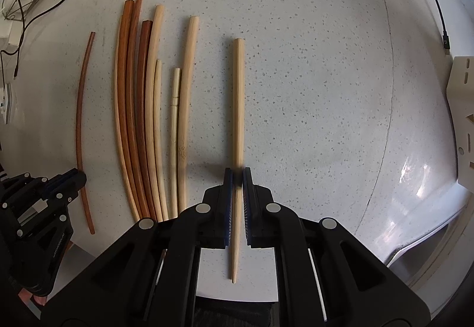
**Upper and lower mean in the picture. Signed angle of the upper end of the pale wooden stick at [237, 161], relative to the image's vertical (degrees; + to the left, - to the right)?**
-1

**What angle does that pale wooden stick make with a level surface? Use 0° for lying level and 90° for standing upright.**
1°

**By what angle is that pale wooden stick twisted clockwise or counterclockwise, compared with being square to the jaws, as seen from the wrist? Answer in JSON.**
{"direction": "CW", "degrees": 1}

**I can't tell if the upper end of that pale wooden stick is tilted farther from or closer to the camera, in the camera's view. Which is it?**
closer

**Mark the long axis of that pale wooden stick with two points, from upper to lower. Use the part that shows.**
[239, 38] and [234, 283]

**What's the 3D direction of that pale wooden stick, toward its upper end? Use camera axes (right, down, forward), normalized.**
(0.02, -0.92, -0.38)

